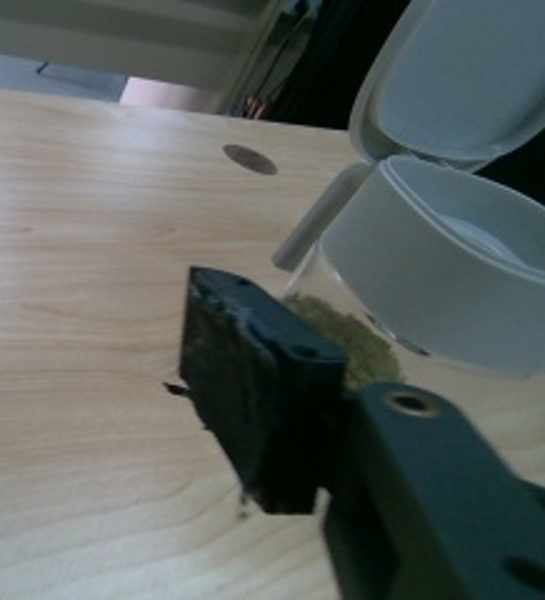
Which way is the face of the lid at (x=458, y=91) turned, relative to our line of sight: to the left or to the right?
Right.
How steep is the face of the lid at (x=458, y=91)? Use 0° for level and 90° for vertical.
75°.
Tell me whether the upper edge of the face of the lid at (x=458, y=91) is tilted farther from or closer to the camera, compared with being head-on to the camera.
Closer.
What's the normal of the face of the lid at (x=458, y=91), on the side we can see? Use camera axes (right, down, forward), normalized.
[0.39, 0.45, -0.80]
